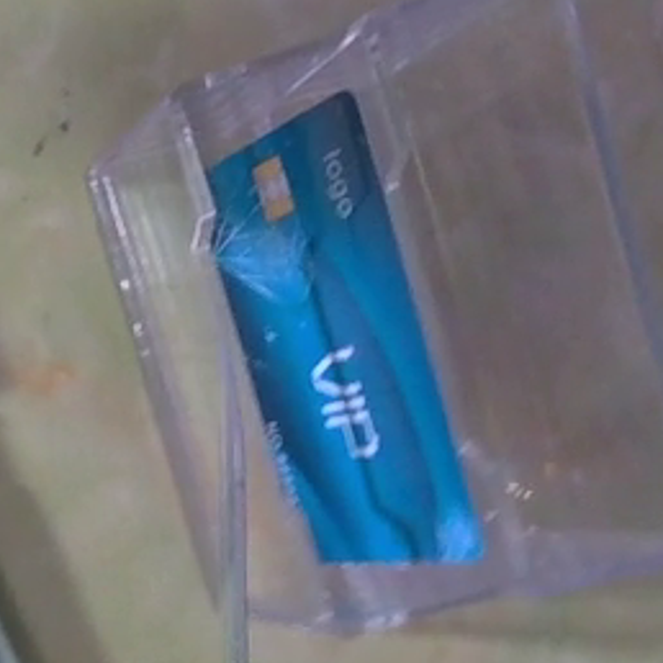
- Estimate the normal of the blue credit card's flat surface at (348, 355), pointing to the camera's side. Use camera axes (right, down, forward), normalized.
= [-0.68, 0.20, -0.70]
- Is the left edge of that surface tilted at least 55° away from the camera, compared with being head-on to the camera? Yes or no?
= no
